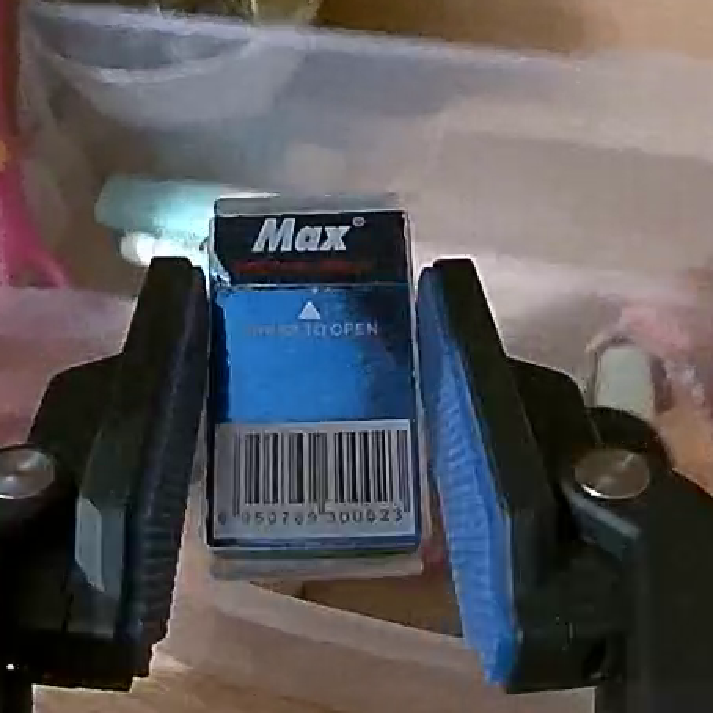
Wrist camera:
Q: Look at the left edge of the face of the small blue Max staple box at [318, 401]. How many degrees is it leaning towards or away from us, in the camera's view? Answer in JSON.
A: {"direction": "towards", "degrees": 2}
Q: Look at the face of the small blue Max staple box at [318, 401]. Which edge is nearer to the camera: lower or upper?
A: The lower edge
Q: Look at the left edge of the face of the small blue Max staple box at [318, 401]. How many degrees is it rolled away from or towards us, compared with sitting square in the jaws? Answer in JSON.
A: {"direction": "towards", "degrees": 1}
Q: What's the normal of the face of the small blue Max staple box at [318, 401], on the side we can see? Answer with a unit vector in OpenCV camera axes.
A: (0.07, -0.26, -0.96)
